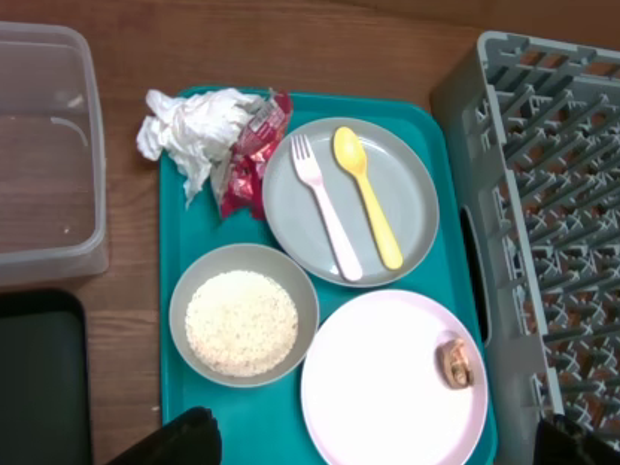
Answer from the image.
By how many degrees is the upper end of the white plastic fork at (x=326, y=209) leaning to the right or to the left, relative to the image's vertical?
23° left
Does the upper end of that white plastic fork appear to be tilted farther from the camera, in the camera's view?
yes
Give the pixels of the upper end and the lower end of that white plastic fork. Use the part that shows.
(x=294, y=135) and (x=357, y=280)
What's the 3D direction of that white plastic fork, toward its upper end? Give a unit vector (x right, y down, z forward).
x=-0.38, y=-0.90, z=0.21
